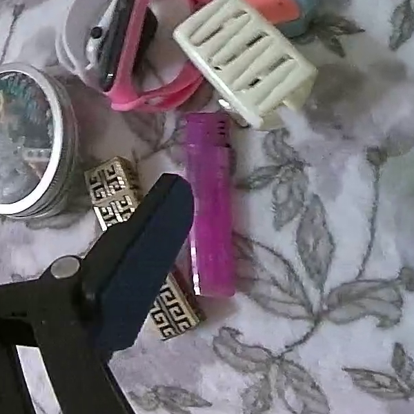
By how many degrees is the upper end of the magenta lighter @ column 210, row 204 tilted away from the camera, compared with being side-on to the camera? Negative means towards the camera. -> 1
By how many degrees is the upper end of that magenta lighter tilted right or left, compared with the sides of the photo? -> 3° left
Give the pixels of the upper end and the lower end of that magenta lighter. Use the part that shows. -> column 208, row 109 and column 218, row 298
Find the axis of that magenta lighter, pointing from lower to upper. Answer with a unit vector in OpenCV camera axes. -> x=-0.03, y=-1.00, z=0.00
